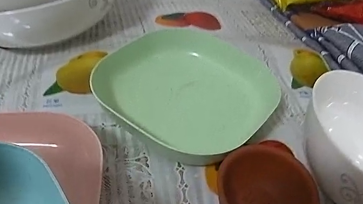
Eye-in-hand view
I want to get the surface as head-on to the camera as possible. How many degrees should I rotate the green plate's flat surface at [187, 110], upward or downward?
Turn it down by 47 deg
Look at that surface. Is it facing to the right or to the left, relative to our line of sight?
Right
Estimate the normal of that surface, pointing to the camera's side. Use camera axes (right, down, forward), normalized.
[0.10, -0.74, -0.66]
